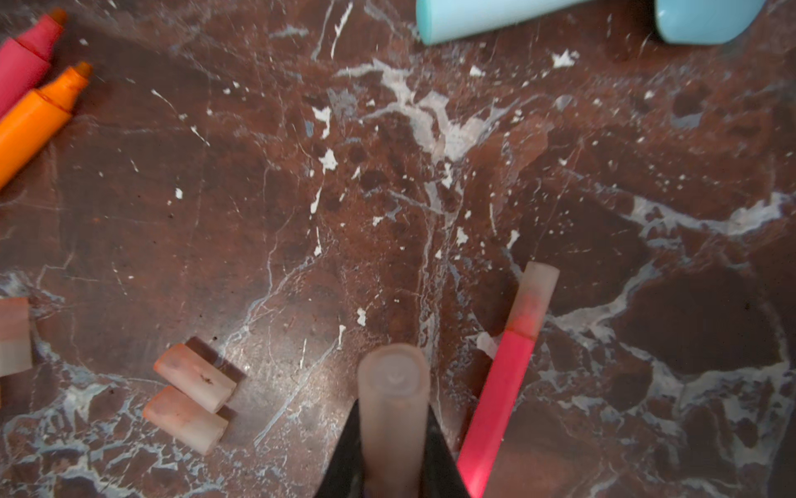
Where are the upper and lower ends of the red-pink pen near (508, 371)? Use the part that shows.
(545, 264) and (465, 493)
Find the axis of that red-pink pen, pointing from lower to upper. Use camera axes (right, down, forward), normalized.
(0.38, -0.92, 0.09)
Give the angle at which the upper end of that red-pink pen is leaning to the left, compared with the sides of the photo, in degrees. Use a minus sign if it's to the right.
-19
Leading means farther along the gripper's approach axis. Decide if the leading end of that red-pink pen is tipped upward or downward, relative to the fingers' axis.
up
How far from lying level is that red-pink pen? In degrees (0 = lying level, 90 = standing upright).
1 degree
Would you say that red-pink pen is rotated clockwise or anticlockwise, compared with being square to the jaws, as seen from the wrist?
clockwise
